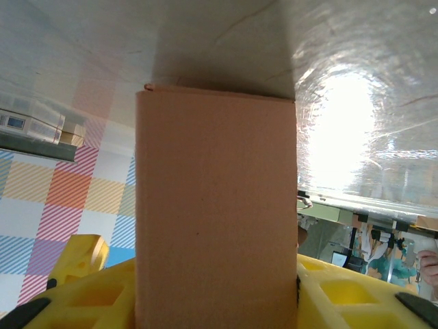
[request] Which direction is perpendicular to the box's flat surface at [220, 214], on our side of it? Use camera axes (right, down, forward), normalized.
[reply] (0.22, -0.01, -0.97)
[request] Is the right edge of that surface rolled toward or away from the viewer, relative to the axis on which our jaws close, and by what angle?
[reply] 13° away
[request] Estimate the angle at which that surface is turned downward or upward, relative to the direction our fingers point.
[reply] 26° up
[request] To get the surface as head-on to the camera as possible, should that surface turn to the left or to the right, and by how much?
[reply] turn it 13° left
